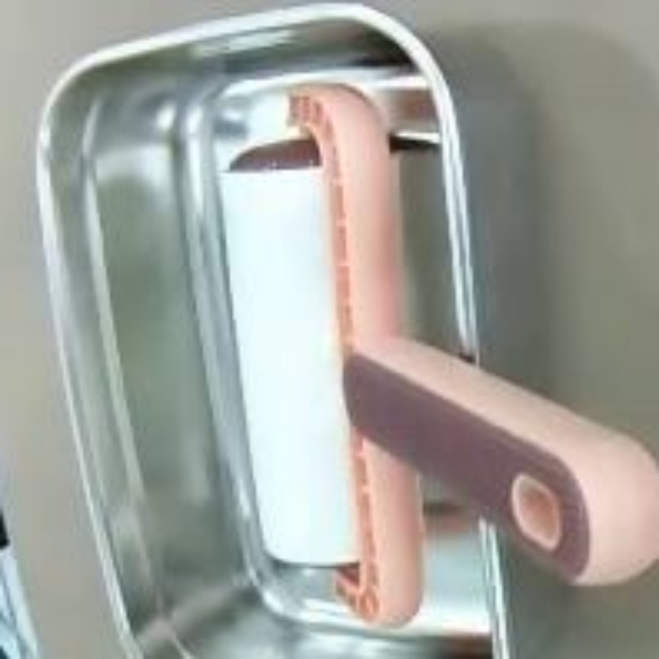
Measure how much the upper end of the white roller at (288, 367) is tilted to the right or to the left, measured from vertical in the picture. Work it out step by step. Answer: Ends: upper (273, 166); lower (309, 568)
Result: to the left by 5 deg
